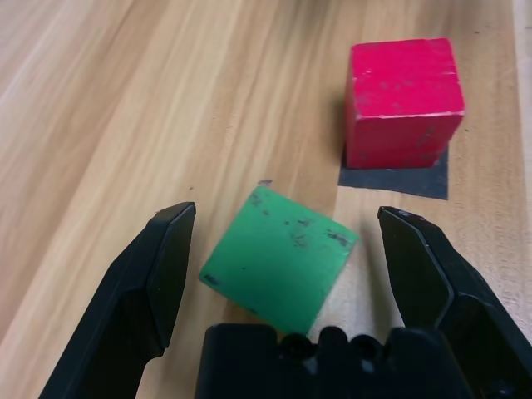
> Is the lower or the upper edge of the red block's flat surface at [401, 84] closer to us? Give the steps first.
Normal (right, down, forward): (-0.17, -0.36, -0.92)
Result: The lower edge.
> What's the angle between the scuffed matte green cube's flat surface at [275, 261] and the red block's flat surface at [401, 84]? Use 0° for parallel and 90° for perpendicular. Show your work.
Normal (right, down, forward): (-0.11, -0.37, -0.92)
Other normal: (-0.17, -0.36, -0.92)
Result: 3°.
